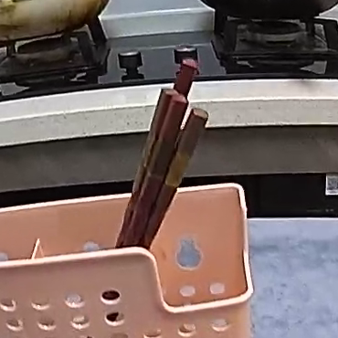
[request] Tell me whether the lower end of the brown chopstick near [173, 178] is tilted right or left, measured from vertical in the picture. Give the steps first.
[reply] Ends: lower [144, 247]; upper [201, 109]
Result: Left.
